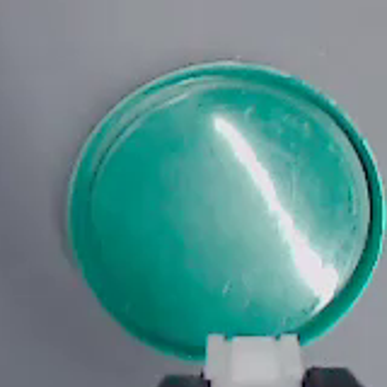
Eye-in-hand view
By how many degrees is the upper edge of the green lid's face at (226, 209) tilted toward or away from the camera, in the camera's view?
5 degrees toward the camera.
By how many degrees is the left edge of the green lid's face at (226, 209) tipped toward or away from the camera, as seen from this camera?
4 degrees toward the camera.
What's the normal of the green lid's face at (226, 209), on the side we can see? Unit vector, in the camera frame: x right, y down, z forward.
x=0.03, y=0.06, z=-1.00
